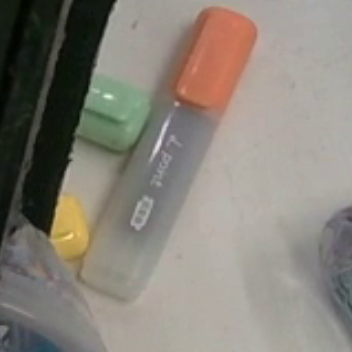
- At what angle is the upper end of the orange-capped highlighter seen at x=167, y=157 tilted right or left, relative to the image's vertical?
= 26 degrees right
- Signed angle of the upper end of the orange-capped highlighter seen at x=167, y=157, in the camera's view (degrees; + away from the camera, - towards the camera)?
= 25
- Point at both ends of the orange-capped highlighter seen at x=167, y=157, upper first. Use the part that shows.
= x=237, y=13 and x=103, y=291
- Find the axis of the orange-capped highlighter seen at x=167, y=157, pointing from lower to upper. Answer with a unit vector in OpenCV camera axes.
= (0.38, -0.83, 0.41)
